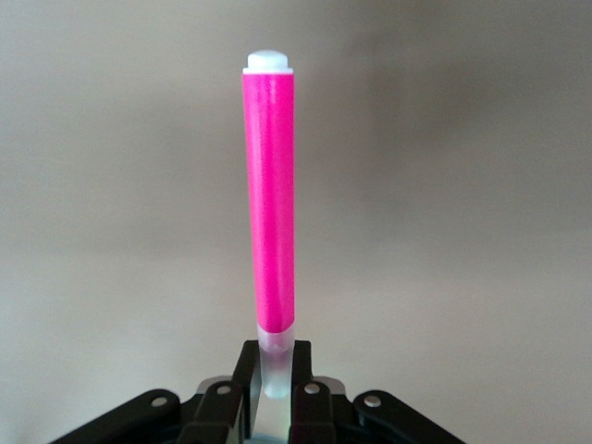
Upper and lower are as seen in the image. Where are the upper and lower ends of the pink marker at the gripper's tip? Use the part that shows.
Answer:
(266, 51) and (278, 398)
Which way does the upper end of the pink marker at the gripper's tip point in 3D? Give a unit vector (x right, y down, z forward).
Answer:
(-0.01, -0.92, -0.39)
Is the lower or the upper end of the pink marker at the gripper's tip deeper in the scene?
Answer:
lower
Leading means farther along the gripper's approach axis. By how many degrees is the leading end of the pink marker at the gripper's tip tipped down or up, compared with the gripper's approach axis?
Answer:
72 degrees down
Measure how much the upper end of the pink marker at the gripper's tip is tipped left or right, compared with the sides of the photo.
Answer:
2 degrees left
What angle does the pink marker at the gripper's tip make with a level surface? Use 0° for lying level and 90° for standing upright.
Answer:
17 degrees
